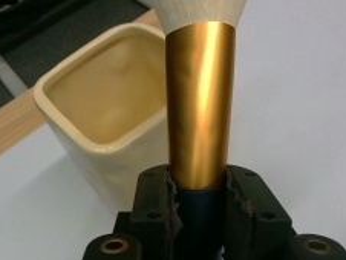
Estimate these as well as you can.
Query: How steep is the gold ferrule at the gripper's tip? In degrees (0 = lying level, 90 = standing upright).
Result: 45°
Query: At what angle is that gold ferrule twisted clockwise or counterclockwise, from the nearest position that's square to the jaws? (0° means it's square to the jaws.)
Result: 1° clockwise
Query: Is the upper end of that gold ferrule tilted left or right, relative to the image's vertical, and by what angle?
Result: 2° right
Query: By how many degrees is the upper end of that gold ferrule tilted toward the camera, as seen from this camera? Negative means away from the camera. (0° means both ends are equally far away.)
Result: 2
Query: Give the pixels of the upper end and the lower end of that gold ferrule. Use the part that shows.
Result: (203, 22) and (196, 189)
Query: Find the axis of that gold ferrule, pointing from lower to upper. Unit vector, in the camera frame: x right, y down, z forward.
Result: (0.02, -1.00, -0.09)
